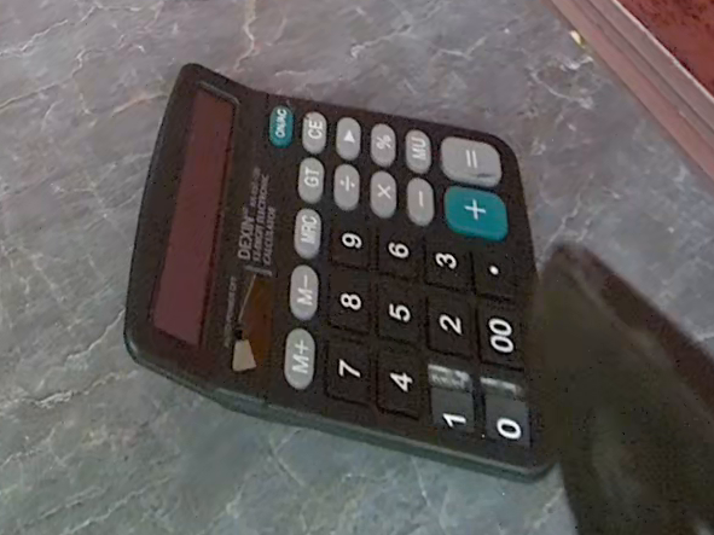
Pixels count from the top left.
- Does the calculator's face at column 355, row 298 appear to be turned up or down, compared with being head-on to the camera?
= up
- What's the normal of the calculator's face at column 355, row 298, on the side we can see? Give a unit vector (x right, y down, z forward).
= [0.15, -0.45, -0.88]
